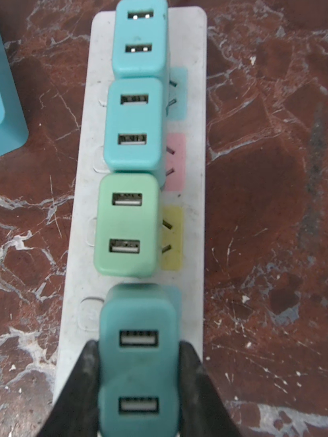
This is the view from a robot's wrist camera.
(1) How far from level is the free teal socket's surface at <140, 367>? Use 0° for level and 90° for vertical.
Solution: 8°.
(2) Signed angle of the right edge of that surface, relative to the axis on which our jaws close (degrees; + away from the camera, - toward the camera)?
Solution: 0
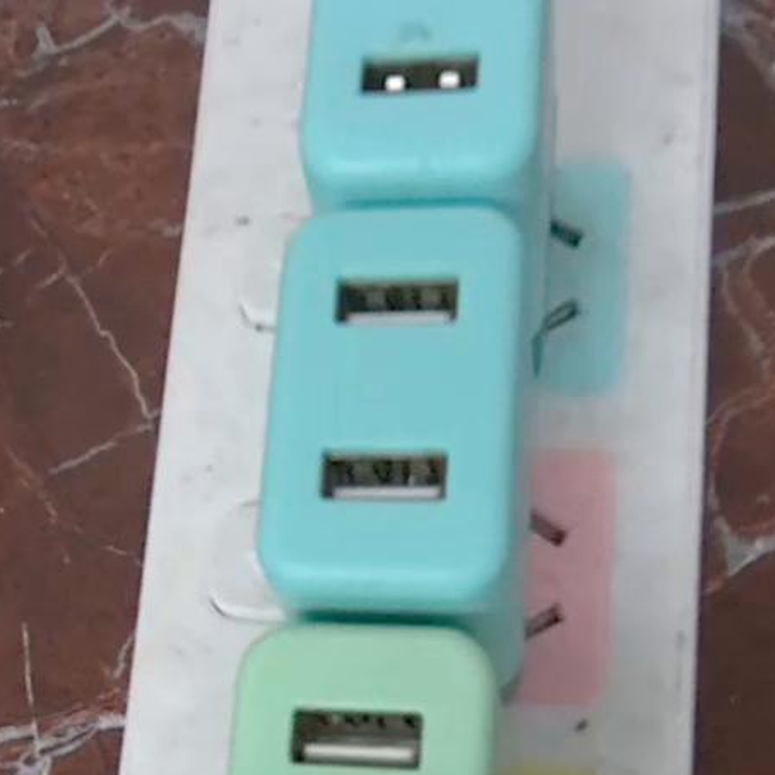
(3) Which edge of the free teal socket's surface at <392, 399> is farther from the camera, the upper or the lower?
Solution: Upper.
